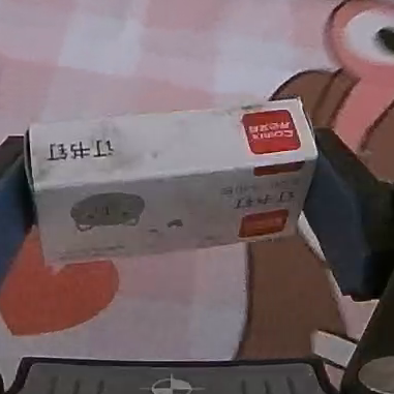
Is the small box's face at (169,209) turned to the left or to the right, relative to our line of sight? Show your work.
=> Normal (right, down, forward): (0.18, 0.77, -0.61)
Result: To the right.
